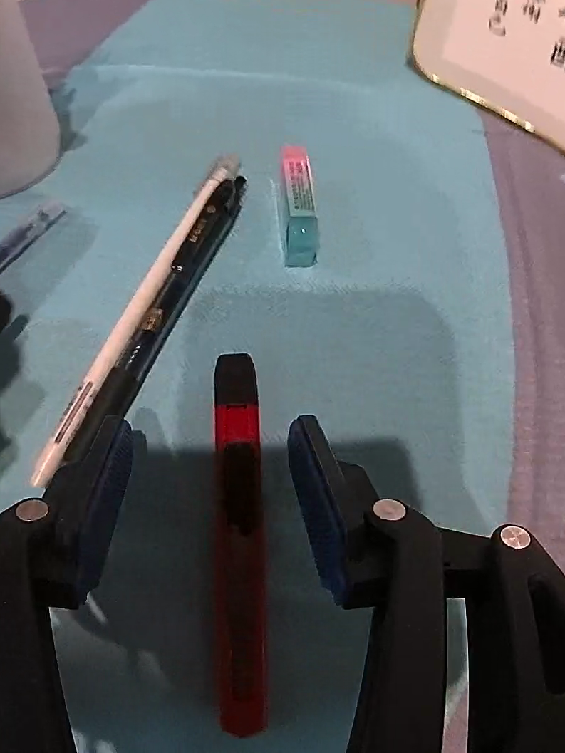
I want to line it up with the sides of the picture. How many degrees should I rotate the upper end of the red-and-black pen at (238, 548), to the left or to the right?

turn it right by 1°

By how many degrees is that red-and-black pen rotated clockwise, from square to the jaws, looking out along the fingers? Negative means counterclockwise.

-1

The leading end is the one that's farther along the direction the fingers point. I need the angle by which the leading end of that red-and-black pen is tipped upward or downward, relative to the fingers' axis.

up by 46°

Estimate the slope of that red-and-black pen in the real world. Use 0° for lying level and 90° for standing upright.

0°

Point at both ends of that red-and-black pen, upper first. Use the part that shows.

(232, 354) and (242, 737)

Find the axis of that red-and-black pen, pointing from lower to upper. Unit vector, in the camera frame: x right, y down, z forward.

x=-0.08, y=-0.94, z=0.34

